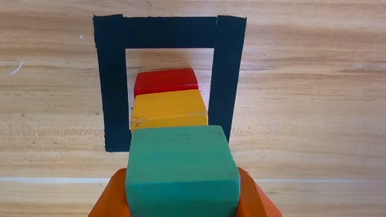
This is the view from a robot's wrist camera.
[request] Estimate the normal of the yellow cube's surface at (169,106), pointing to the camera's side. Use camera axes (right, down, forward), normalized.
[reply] [-0.07, -0.90, -0.42]
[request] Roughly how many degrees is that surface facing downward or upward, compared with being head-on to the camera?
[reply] up by 66°
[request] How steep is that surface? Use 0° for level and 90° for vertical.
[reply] 86°
